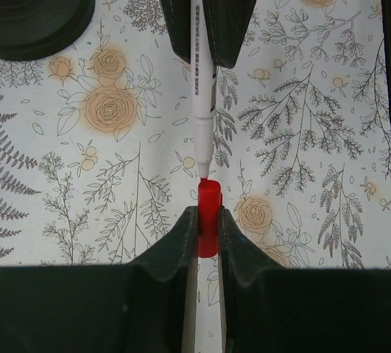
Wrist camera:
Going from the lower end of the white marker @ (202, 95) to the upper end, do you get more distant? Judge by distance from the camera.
no

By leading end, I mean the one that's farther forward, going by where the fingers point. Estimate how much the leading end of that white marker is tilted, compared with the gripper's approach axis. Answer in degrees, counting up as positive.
72

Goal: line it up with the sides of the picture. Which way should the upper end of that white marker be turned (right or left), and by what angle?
turn it 1° right

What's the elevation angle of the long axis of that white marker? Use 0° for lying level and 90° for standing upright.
44°

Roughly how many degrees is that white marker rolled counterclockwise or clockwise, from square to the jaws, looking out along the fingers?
1° counterclockwise

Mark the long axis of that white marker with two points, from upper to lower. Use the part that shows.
(200, 0) and (204, 177)

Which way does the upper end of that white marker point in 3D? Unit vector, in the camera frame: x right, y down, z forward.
(-0.04, -0.85, -0.52)

